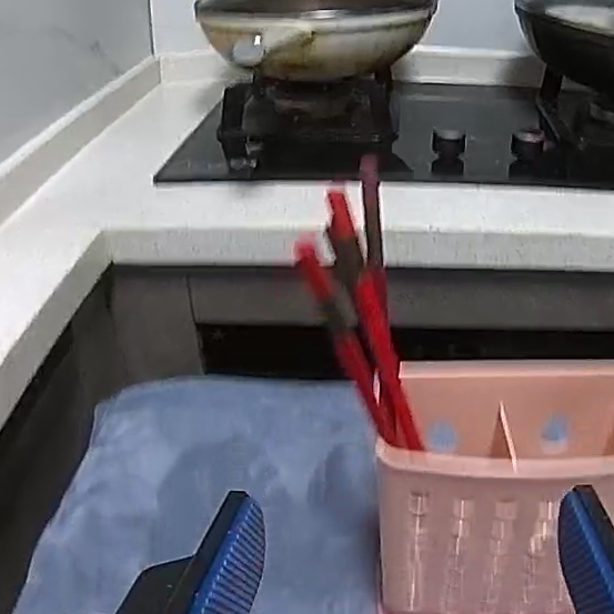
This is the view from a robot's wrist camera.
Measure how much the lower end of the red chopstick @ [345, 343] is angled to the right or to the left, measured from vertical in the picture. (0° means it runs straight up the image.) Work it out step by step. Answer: Ends: lower [391, 447]; upper [300, 239]
Result: right by 24°
